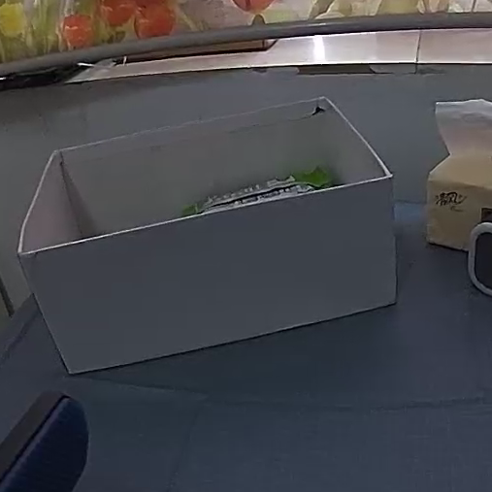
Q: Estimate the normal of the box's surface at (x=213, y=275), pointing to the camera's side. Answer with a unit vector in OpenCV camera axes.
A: (0.15, 0.50, -0.85)
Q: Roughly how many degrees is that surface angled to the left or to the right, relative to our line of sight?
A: Right by 7 degrees.
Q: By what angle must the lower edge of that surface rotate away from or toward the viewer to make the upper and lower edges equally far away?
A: Turn it toward the viewer by 33 degrees.
